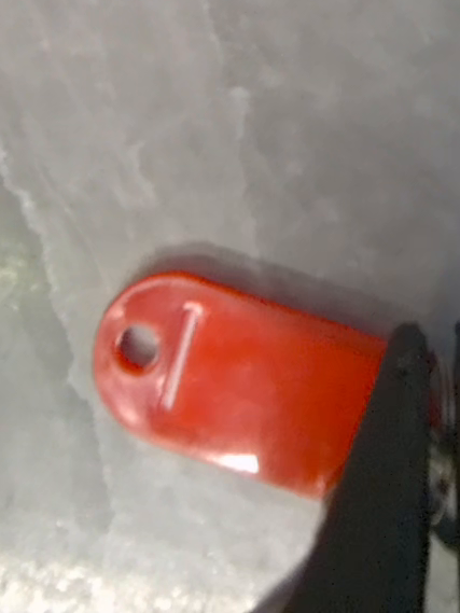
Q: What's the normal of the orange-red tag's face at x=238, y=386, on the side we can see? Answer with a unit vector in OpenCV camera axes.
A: [-0.30, 0.34, -0.89]
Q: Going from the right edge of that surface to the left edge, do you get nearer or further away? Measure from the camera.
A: further away
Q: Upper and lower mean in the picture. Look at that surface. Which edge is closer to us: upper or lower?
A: the upper edge
